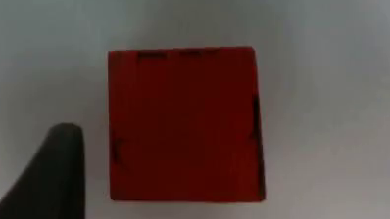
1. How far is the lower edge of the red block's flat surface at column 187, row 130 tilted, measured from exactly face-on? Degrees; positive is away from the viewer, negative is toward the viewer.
-3
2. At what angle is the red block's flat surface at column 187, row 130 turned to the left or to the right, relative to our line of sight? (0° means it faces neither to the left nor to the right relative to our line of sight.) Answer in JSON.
{"direction": "none", "degrees": 0}
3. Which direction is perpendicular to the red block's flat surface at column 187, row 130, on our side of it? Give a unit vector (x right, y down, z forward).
x=0.02, y=-0.08, z=-1.00
